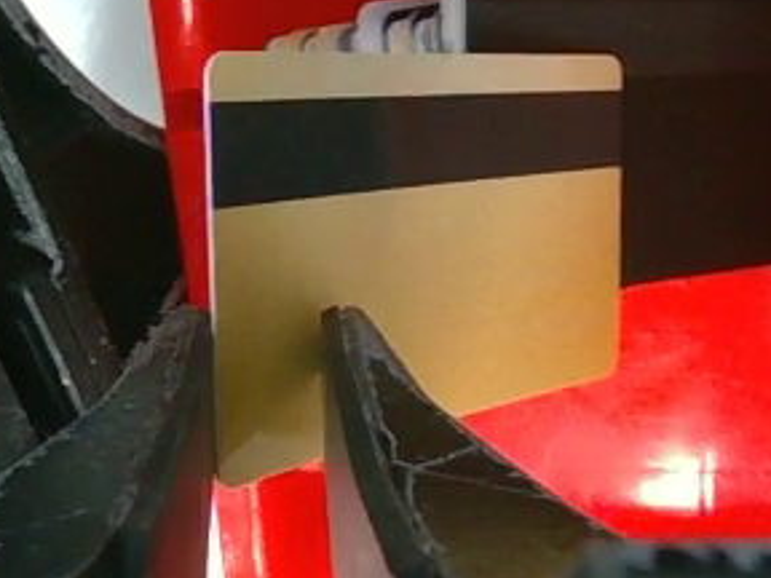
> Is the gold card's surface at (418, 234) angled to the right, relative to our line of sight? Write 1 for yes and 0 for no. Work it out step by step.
Normal (right, down, forward): (0.57, 0.19, -0.80)
Result: 1
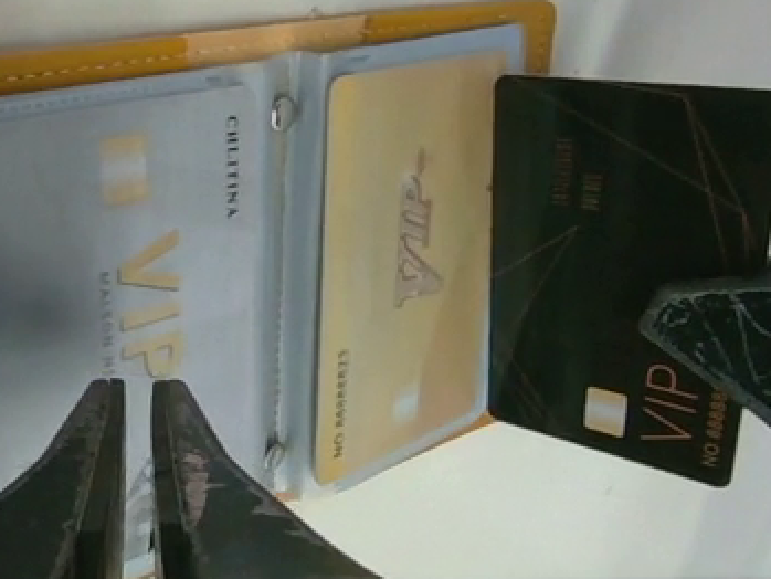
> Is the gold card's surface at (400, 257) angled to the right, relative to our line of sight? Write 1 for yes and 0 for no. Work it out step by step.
Normal (right, down, forward): (0.73, 0.26, -0.63)
Result: 1
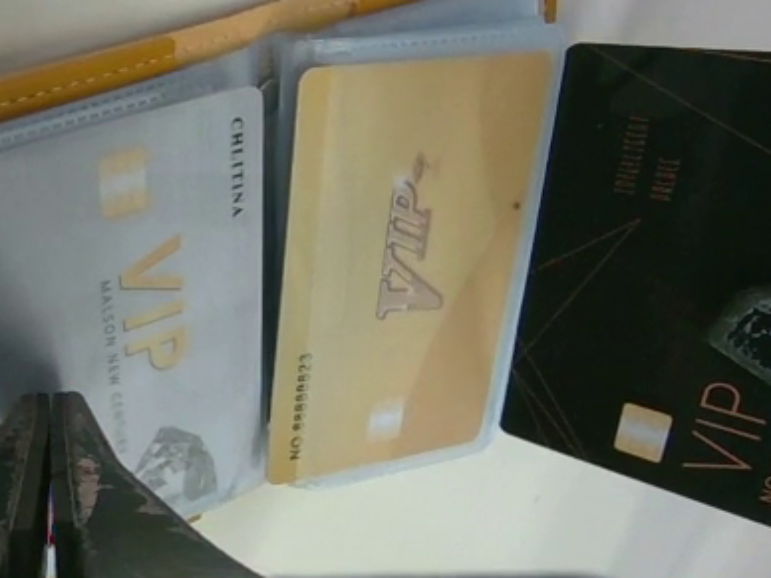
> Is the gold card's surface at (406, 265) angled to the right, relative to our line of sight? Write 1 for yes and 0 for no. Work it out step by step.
Normal (right, down, forward): (0.59, 0.35, -0.73)
Result: 1
